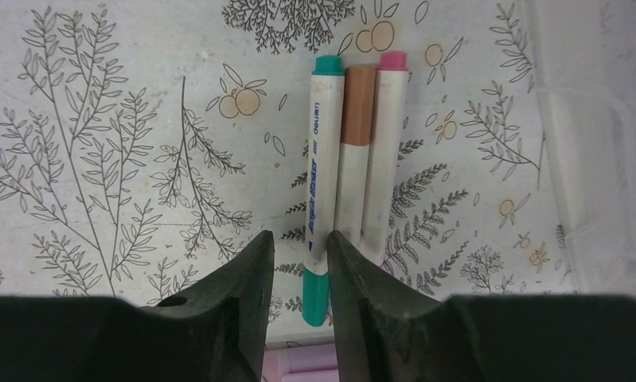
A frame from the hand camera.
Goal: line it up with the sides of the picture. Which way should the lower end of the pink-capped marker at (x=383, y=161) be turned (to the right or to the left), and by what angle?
turn it 6° right
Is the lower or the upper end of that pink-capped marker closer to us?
upper
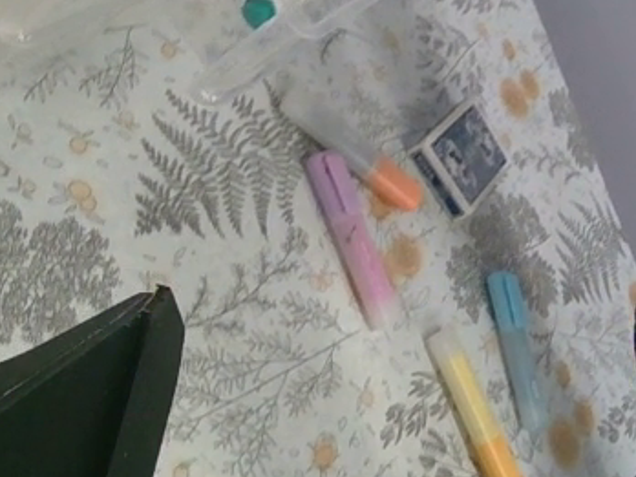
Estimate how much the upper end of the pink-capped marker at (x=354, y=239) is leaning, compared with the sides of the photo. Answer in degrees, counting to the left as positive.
21
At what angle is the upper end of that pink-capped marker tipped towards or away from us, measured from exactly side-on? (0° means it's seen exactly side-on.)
2° towards
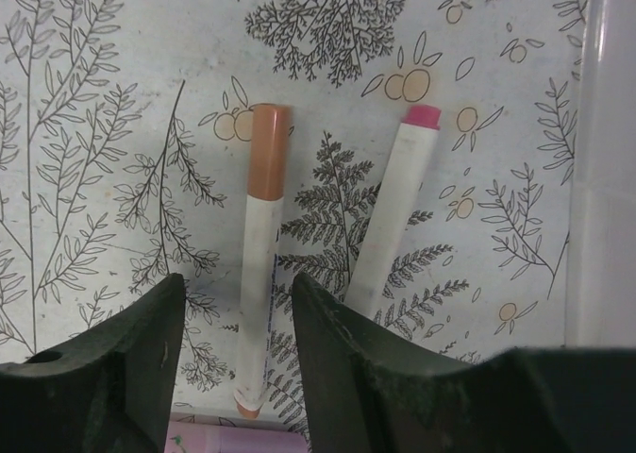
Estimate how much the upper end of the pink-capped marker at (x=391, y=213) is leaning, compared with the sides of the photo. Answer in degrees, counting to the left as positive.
-19
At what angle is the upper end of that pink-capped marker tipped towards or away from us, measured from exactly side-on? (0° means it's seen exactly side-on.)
14° towards
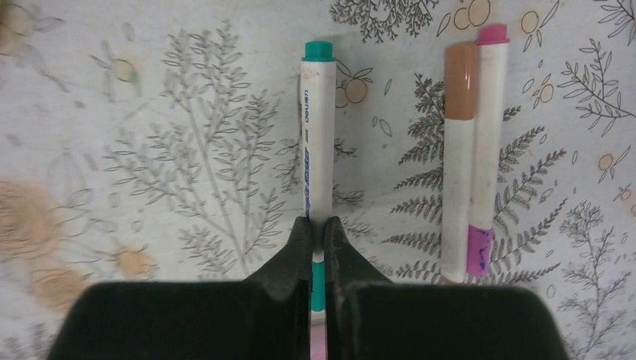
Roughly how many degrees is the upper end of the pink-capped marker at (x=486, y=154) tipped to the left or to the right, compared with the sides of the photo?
5° right
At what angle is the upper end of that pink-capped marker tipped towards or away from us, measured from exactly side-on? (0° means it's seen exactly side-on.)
19° towards
